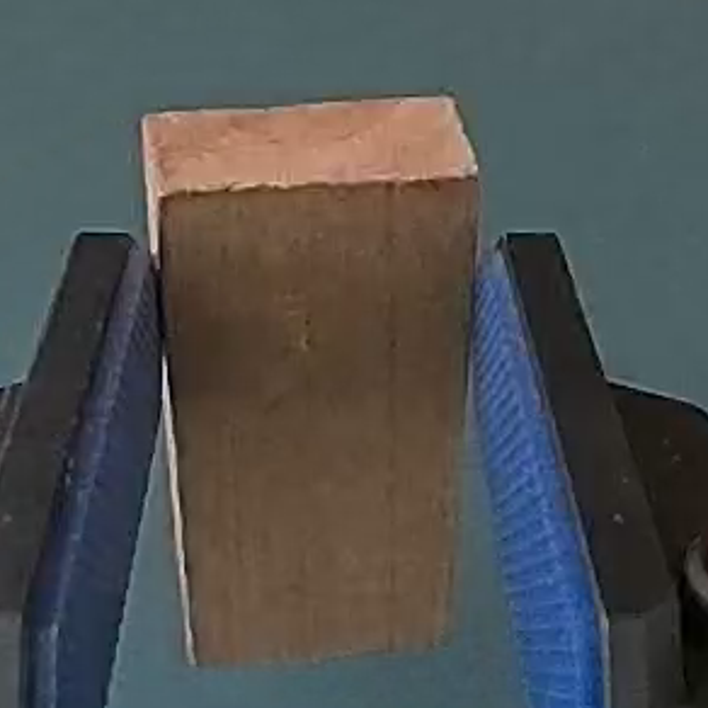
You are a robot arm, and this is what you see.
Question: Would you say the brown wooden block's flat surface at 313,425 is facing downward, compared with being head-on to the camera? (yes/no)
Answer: yes

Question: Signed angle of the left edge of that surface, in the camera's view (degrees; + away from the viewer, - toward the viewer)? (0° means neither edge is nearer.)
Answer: -9

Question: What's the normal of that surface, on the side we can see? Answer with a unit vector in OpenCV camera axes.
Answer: (0.14, 0.56, -0.81)

